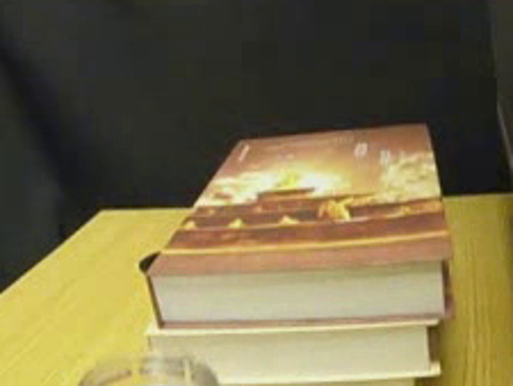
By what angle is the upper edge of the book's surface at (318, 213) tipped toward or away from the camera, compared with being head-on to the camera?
66 deg away.
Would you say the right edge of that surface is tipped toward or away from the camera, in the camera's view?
Toward.
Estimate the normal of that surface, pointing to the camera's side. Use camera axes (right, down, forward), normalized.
x=-0.15, y=-0.92, z=-0.36
